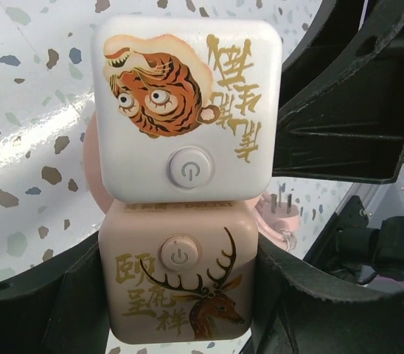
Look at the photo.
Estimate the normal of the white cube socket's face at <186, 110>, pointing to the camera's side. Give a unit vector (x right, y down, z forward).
(0.11, 0.26, -0.96)
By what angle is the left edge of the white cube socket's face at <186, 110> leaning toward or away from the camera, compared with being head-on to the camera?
toward by 3°
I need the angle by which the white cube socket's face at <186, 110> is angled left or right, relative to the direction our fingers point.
right by 5°
